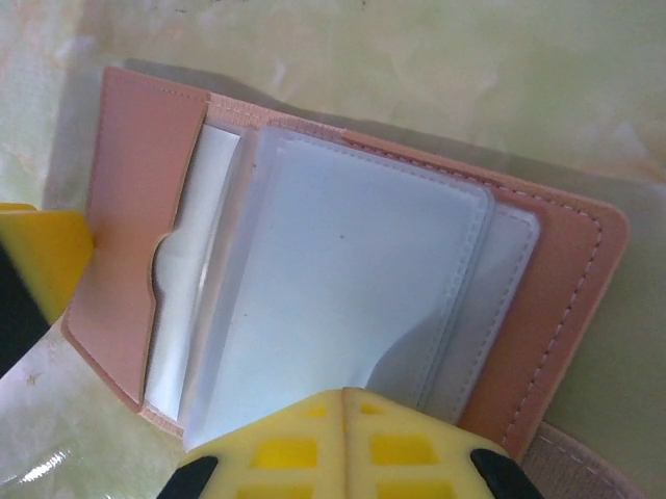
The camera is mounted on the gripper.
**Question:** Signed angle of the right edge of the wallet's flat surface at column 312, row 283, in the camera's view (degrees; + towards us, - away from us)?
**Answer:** 34

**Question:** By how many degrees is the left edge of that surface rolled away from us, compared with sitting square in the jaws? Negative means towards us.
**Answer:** 30

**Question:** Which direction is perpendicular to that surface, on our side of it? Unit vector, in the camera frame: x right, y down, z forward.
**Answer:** [-0.52, 0.07, -0.85]

